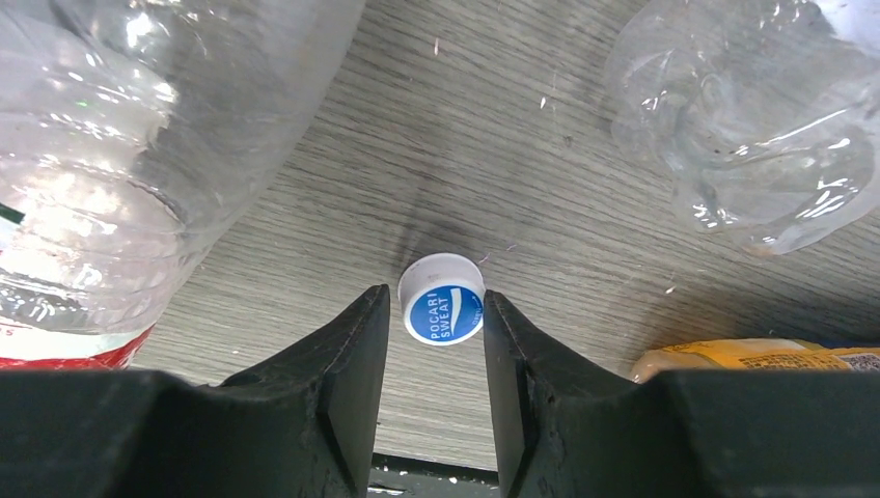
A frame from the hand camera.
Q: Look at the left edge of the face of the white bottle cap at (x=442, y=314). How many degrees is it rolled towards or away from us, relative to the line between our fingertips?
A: 11° towards us
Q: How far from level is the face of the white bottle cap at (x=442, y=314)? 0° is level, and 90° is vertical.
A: 11°
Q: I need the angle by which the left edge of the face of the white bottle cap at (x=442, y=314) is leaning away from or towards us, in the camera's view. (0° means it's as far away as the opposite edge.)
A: 13° towards us
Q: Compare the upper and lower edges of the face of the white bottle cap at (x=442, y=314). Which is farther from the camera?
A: the lower edge
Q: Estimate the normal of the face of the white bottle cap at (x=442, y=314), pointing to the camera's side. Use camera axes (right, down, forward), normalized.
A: [0.18, 0.37, -0.91]
